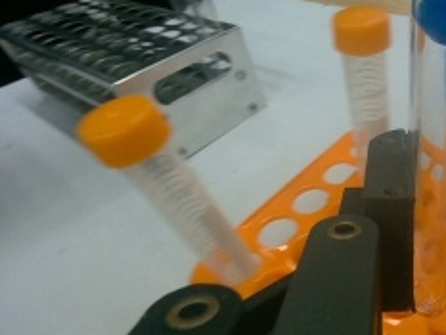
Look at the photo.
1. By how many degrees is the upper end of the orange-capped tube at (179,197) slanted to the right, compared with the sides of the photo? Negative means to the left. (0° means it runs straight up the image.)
-39
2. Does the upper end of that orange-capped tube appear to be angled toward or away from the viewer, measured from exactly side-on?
toward
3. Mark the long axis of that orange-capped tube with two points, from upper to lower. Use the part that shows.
(103,104) and (247,279)
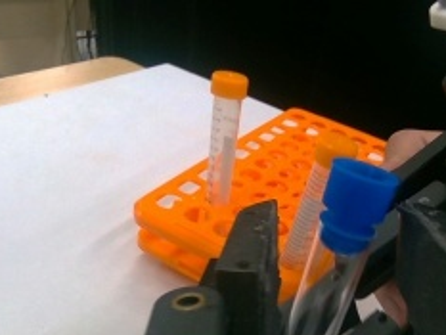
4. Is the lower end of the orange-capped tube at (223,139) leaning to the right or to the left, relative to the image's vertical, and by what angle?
left by 4°
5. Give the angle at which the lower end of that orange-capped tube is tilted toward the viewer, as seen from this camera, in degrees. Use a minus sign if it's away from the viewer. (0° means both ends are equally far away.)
-23
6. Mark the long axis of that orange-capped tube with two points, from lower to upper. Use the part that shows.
(218,204) and (228,71)
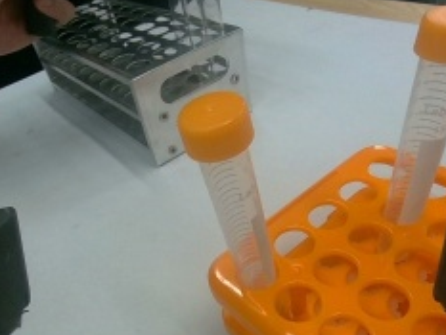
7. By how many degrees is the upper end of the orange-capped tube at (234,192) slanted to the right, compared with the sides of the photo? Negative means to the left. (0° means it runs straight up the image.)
-17
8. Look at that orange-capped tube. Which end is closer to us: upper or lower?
upper
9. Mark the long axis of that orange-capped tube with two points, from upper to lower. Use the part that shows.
(204,95) and (263,287)
